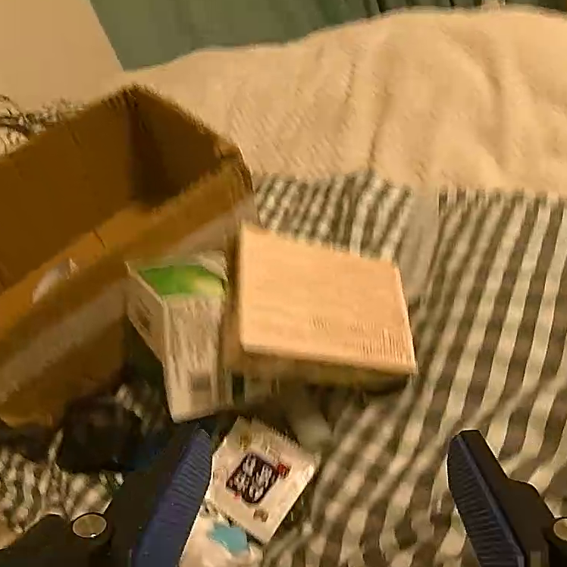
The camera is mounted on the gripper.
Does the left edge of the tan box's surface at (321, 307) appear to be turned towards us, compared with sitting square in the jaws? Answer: yep
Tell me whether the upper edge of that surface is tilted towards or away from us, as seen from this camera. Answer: away from us
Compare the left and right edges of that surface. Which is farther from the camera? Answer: the right edge
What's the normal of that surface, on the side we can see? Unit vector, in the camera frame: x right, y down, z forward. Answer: (0.39, -0.50, -0.77)
